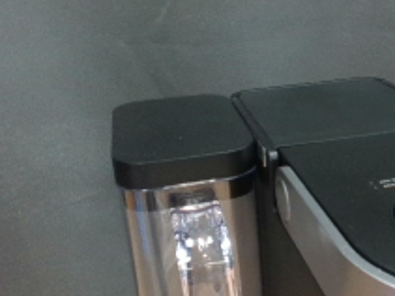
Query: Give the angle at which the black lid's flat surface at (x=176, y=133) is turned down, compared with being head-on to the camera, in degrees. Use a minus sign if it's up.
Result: -71
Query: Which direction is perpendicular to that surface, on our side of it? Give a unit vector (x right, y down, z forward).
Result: [-0.11, -0.93, -0.35]
